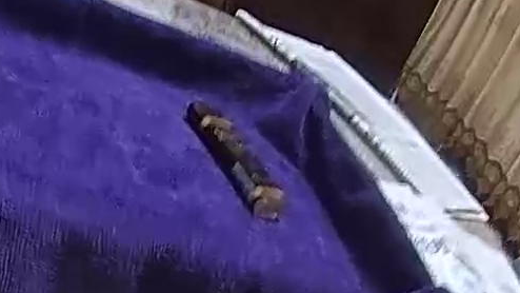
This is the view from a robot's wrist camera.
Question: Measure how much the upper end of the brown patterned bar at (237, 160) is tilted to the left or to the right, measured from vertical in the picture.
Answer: Left by 36°.

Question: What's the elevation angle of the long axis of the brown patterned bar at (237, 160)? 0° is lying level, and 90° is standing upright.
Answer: 0°.

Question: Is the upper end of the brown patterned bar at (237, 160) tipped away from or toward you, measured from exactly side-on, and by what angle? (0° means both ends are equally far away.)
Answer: Away by 39°.

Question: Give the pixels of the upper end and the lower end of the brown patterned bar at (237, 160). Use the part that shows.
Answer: (193, 102) and (277, 219)

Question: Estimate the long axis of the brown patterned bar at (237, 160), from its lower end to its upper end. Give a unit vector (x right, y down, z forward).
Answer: x=-0.50, y=-0.61, z=0.62

